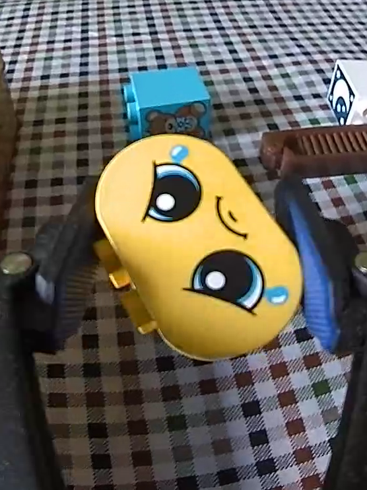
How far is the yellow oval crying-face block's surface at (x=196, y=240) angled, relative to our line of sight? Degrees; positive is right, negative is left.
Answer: 2
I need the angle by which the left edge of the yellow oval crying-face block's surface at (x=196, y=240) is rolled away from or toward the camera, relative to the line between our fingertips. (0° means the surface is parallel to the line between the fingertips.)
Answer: 1 degree toward.
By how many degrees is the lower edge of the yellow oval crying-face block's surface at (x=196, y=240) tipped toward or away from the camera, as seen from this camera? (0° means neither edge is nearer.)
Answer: 16 degrees toward.
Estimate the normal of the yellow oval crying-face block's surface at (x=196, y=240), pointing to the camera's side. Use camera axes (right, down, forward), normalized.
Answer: [0.01, -0.27, -0.96]
